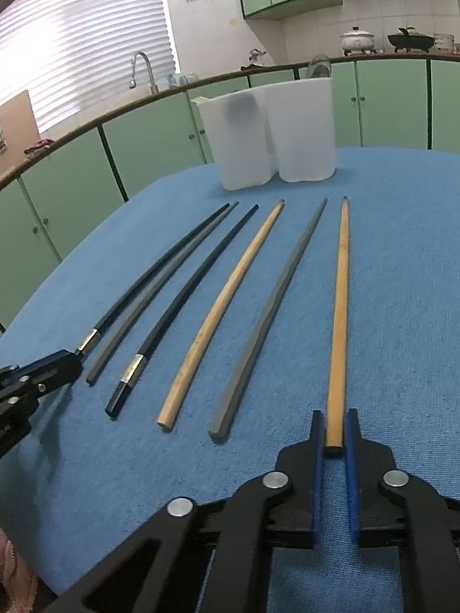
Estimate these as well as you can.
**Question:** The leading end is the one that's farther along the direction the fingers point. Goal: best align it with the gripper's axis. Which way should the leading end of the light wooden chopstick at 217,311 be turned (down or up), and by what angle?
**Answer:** turn it 34° down

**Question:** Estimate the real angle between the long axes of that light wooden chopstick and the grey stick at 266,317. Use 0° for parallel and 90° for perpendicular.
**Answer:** 3°

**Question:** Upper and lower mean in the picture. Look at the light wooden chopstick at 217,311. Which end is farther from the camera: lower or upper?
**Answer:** upper

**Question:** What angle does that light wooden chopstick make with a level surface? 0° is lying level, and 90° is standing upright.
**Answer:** 0°

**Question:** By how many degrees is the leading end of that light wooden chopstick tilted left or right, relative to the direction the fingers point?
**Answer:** 9° right

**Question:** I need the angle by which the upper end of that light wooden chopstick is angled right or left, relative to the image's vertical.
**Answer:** 28° right

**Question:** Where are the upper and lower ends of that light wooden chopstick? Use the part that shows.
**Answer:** 284,200 and 162,429

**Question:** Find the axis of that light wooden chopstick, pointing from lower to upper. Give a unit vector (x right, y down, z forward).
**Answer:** [0.35, -0.68, 0.65]

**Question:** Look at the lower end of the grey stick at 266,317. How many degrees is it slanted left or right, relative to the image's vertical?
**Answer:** 25° left

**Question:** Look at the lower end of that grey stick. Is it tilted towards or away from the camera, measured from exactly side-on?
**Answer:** towards

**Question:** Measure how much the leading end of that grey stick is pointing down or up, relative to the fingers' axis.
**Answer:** 34° up

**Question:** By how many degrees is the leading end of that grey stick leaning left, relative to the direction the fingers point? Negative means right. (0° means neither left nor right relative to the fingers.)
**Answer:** -12

